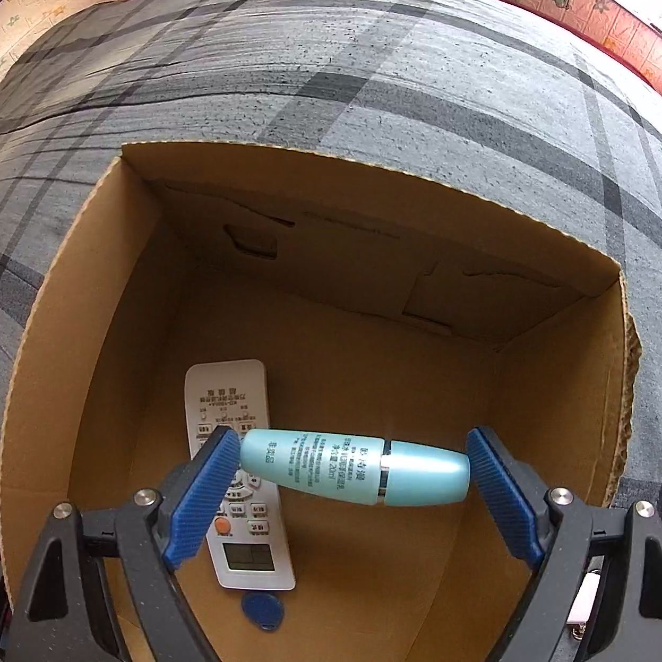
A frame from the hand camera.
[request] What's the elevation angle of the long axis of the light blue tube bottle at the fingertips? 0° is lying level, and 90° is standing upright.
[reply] 6 deg
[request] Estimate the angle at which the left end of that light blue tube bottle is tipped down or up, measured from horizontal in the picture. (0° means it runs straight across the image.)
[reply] up by 9 deg
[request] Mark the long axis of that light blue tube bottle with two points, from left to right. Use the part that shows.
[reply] (241, 446) and (469, 481)
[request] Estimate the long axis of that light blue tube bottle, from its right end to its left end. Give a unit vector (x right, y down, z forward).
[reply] [-0.98, -0.12, 0.18]
